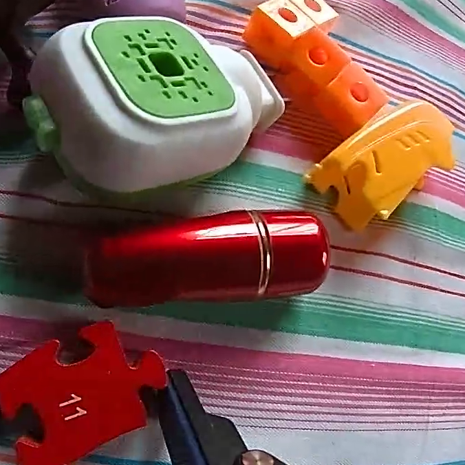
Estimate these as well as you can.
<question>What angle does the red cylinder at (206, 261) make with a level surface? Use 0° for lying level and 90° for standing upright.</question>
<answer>3°</answer>
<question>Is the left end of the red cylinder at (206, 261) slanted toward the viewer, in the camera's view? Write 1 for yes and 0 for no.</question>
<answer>1</answer>
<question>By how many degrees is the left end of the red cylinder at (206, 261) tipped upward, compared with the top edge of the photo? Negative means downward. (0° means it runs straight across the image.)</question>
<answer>-6</answer>
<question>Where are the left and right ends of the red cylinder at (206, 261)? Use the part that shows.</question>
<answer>(83, 274) and (328, 248)</answer>
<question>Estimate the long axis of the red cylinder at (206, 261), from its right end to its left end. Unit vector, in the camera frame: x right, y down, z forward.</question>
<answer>(-0.96, 0.10, -0.28)</answer>
